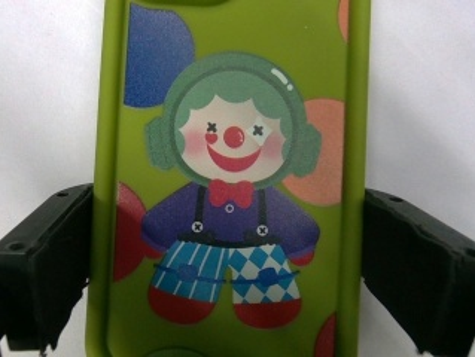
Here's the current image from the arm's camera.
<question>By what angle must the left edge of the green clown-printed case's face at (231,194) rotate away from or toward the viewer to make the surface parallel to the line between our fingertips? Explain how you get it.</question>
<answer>Normal (right, down, forward): x=0.13, y=-0.04, z=-0.99
Line between the fingertips: x=0.99, y=0.01, z=0.15
Result: Turn it 1 degree toward the viewer</answer>
